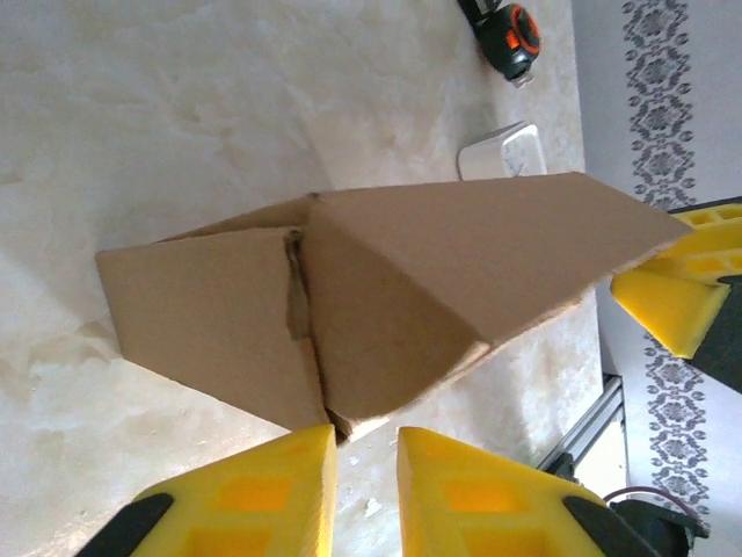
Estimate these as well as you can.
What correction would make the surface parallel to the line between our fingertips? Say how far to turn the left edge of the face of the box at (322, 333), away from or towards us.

turn it 41 deg towards us

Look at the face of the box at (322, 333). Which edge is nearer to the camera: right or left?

the right edge

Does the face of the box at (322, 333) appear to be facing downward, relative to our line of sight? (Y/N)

Y

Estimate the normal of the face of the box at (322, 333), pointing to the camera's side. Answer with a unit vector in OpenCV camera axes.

x=-0.64, y=0.30, z=-0.70

